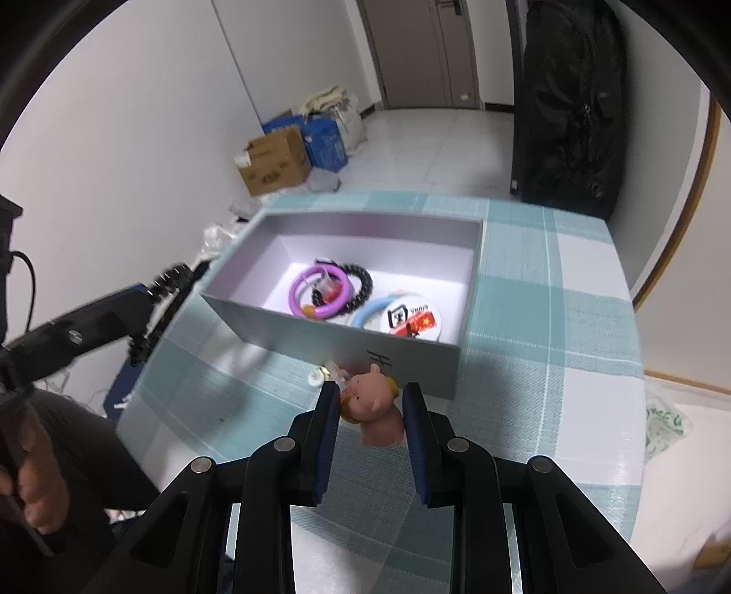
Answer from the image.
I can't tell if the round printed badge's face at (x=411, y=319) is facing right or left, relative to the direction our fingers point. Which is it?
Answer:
Left.
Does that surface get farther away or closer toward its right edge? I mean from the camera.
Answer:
Closer.
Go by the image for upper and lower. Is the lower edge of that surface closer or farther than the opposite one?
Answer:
Closer.
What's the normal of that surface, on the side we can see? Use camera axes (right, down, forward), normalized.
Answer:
x=-0.34, y=-0.45, z=-0.82
